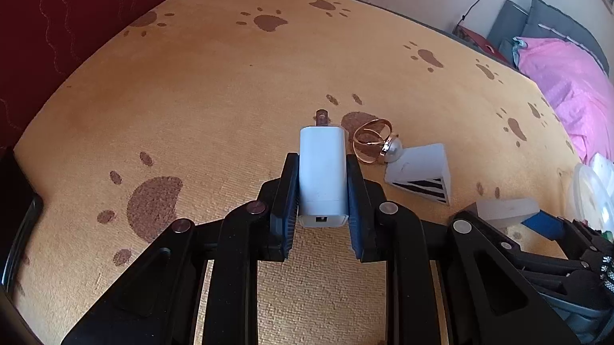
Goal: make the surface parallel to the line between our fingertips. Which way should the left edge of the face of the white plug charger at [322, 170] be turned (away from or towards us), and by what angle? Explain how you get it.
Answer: Normal (right, down, forward): [-0.04, -0.31, -0.95]
Line between the fingertips: [1.00, 0.01, -0.04]
Result: 0°
